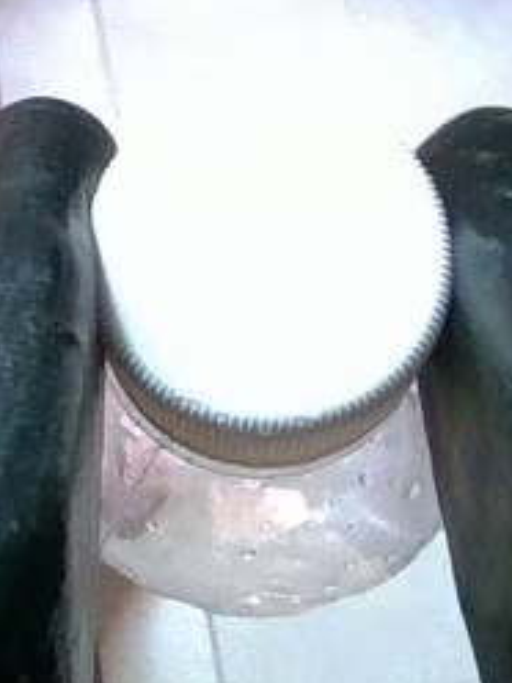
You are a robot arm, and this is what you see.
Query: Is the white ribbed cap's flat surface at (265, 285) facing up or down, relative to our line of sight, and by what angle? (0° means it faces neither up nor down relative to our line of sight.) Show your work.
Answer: Normal (right, down, forward): (-0.01, -0.31, -0.95)
Result: 21 deg up.
